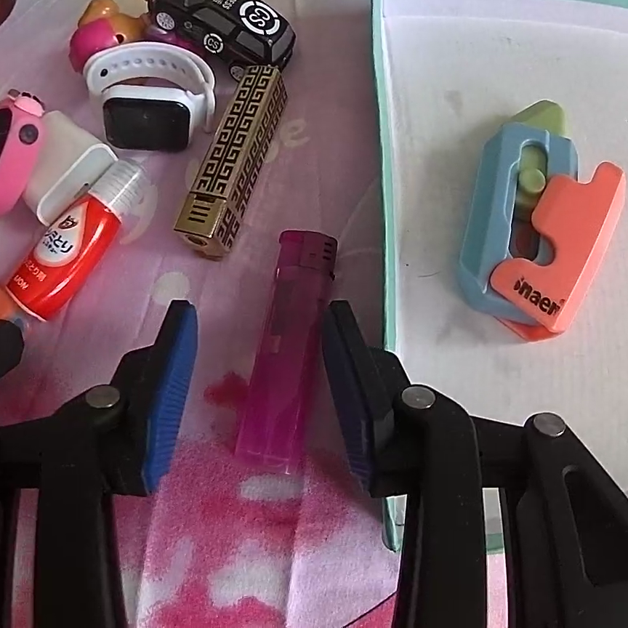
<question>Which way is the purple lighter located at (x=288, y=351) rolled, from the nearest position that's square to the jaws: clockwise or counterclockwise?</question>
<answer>Clockwise</answer>
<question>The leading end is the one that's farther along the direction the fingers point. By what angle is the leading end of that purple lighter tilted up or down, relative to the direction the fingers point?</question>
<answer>46 deg up</answer>
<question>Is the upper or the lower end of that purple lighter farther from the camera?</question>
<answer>Upper</answer>
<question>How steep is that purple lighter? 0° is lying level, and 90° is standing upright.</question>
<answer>1 deg</answer>
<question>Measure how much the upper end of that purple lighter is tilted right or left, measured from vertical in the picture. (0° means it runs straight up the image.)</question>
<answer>12 deg right</answer>
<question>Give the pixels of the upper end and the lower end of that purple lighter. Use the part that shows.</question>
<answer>(x=313, y=231) and (x=260, y=469)</answer>
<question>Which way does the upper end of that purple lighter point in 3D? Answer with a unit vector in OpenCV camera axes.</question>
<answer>(0.18, -0.95, 0.27)</answer>
